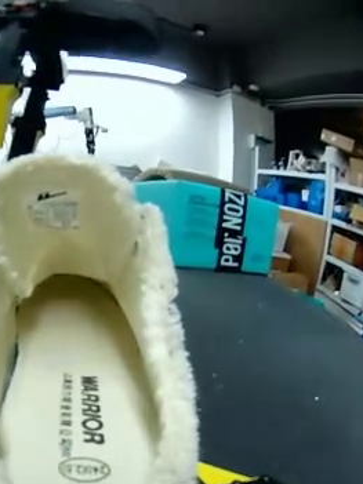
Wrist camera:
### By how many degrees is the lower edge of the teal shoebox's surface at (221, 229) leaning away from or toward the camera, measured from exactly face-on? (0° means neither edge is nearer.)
10 degrees away from the camera

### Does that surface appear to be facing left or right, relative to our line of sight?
Right

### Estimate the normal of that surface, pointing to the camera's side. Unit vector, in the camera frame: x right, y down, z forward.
[0.42, 0.18, -0.89]

